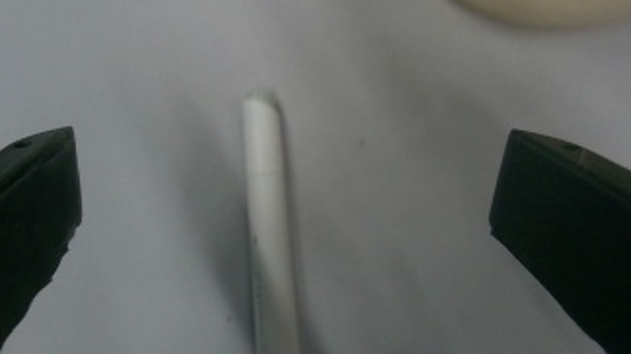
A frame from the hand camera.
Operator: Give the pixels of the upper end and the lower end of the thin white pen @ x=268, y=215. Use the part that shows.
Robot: x=259, y=94 and x=278, y=353
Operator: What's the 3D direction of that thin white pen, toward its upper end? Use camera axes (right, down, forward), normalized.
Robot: x=-0.09, y=-0.99, z=0.11
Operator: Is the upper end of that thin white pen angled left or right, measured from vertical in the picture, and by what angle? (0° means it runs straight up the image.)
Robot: left by 4 degrees
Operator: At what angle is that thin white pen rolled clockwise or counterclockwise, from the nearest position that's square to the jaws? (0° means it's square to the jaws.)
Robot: counterclockwise by 4 degrees
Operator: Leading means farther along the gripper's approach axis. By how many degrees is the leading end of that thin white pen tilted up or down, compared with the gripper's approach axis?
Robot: up by 57 degrees
